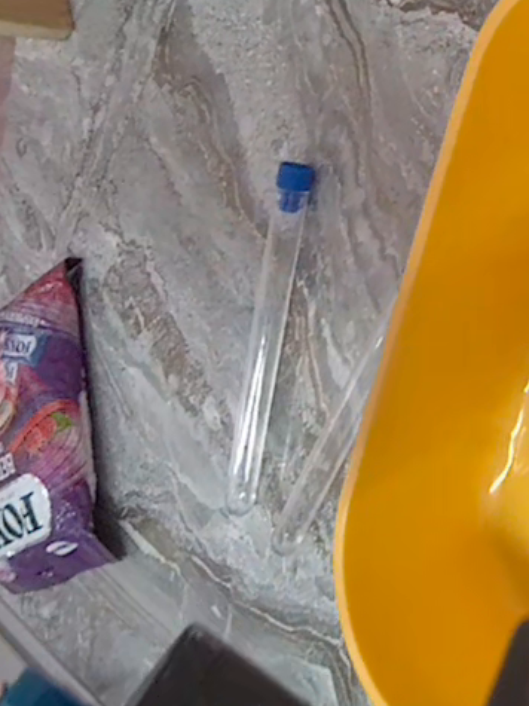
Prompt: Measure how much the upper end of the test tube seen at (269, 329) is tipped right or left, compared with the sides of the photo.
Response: Right by 10 deg

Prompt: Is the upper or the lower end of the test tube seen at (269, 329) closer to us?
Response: Upper

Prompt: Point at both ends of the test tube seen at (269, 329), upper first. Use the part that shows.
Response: (297, 162) and (238, 510)

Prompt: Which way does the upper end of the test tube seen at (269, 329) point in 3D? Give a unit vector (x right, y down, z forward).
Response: [0.13, -0.94, -0.31]

